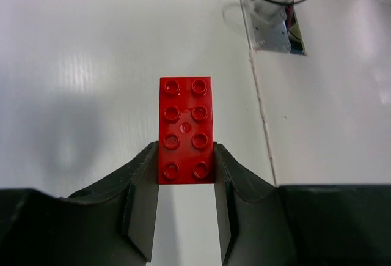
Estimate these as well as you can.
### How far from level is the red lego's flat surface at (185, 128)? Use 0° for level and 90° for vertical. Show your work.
Normal (right, down, forward): [0.02, -0.16, -0.99]
Up: [0.36, -0.21, -0.91]
Result: 20°

